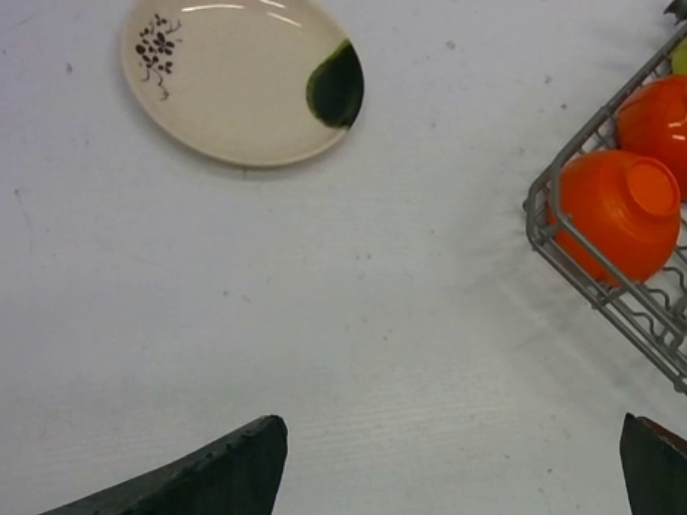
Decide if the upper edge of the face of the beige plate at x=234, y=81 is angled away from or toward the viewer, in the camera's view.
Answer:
away
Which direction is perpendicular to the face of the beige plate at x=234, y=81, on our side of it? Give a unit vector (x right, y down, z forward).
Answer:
[0.16, -0.42, -0.89]
